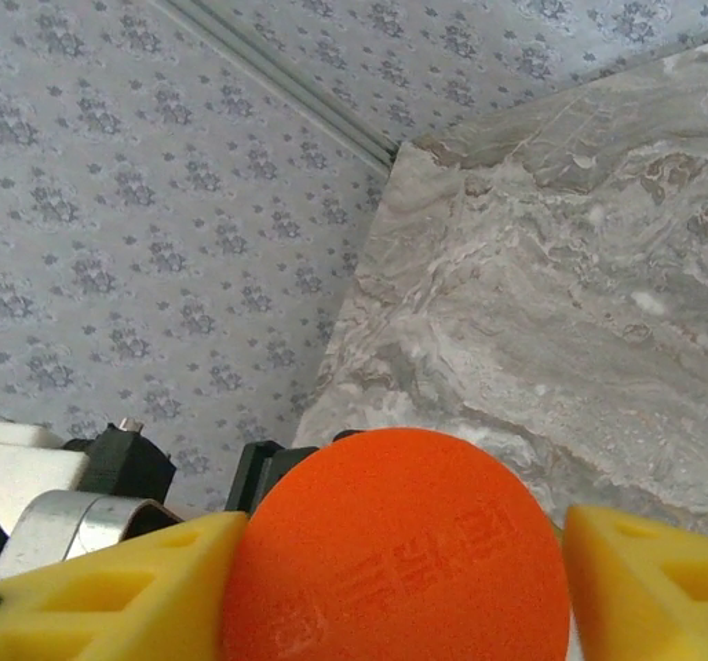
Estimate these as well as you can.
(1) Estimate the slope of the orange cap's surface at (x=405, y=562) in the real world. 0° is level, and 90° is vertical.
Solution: 41 deg
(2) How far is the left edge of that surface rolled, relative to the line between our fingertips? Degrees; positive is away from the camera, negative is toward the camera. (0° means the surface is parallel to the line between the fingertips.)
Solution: 3
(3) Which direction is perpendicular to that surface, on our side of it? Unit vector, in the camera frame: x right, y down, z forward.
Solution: (-0.14, -0.45, -0.88)
